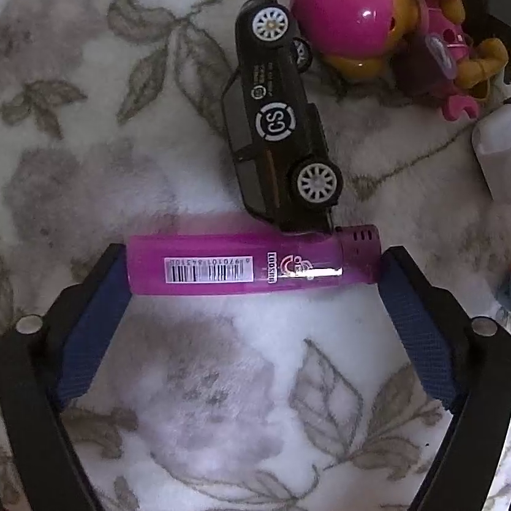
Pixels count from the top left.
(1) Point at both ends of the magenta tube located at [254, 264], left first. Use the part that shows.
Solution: [126, 264] and [381, 256]
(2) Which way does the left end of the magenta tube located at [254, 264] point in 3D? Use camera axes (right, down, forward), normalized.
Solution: x=-1.00, y=0.03, z=-0.08
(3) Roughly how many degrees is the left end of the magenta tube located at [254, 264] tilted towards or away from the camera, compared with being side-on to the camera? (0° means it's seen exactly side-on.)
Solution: towards the camera by 5 deg
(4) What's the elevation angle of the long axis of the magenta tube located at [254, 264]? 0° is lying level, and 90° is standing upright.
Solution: 0 deg
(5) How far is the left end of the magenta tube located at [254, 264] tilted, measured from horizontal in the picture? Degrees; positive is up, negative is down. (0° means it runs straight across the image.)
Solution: -2
